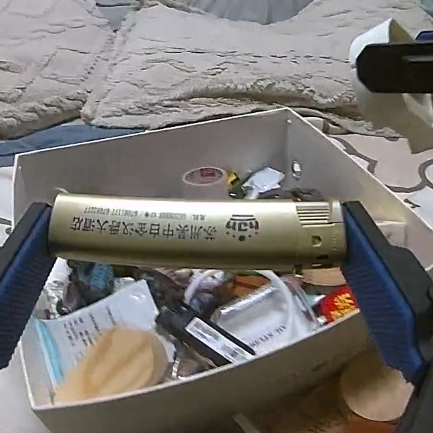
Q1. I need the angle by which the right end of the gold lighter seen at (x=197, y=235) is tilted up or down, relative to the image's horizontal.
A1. 1 degree down

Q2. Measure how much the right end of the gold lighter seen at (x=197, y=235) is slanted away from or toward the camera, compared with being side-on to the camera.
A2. 3 degrees toward

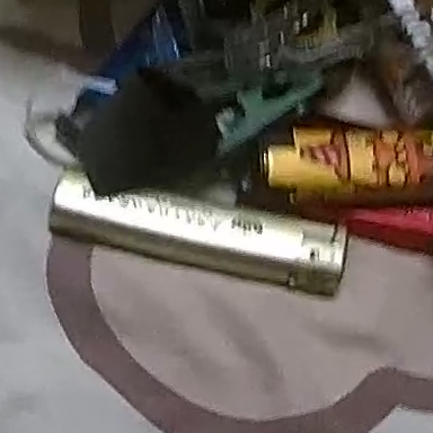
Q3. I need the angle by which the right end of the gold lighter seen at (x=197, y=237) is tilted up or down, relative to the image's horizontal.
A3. 10 degrees down

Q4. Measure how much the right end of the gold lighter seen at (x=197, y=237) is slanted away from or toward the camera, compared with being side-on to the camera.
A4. 1 degree away

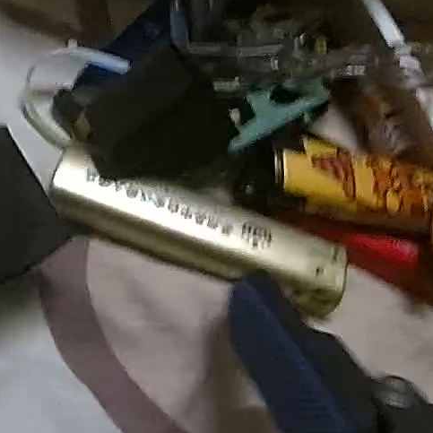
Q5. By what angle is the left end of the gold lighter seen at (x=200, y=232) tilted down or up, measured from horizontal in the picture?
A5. 18 degrees up

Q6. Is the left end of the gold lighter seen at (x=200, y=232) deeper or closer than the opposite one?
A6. closer

